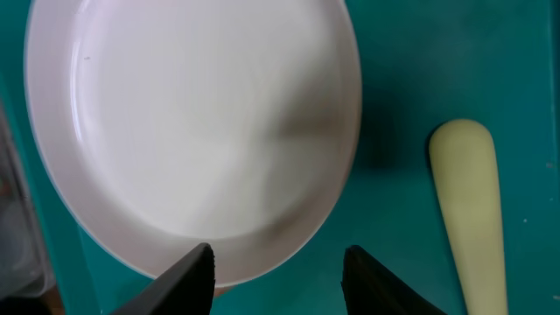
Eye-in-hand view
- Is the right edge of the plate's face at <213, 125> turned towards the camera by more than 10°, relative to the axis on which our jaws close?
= Yes.
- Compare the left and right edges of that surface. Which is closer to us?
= Right.
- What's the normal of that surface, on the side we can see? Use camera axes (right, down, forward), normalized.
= (-0.31, 0.17, -0.93)
